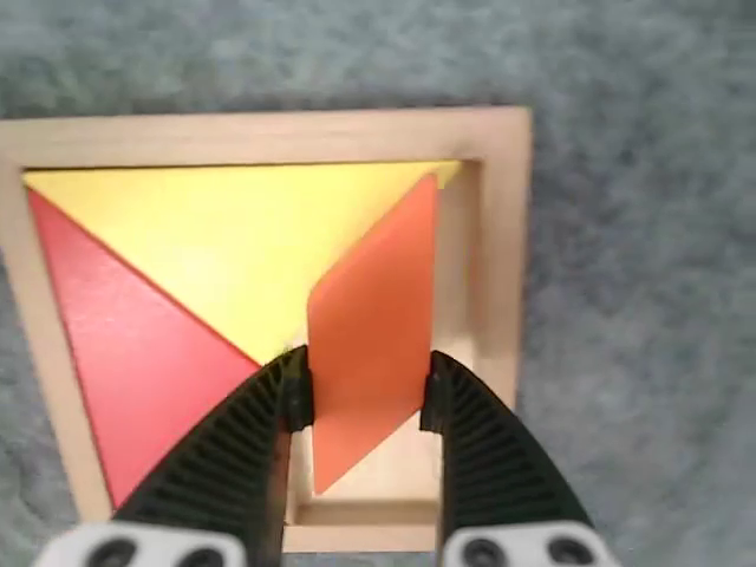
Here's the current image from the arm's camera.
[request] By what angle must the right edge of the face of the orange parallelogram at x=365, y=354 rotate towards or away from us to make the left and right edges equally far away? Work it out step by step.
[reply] Normal (right, down, forward): (-0.01, 0.37, -0.93)
Result: turn it 2° away from us
